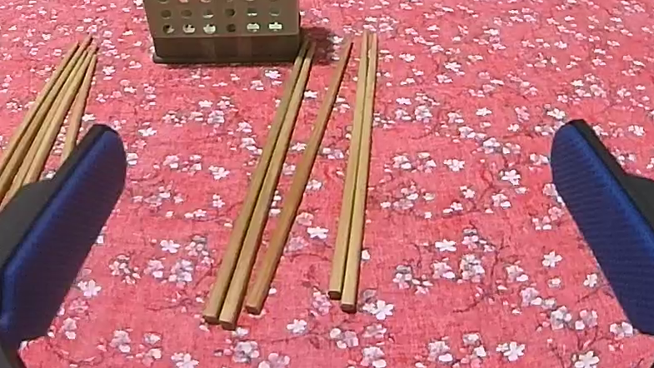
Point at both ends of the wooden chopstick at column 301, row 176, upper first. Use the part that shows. column 351, row 38 and column 251, row 313
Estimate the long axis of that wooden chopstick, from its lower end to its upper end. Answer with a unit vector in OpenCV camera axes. (0.22, -0.72, 0.65)
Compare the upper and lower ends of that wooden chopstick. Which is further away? upper
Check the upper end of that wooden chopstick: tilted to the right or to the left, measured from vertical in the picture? right
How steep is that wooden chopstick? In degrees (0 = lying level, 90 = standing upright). 1 degree
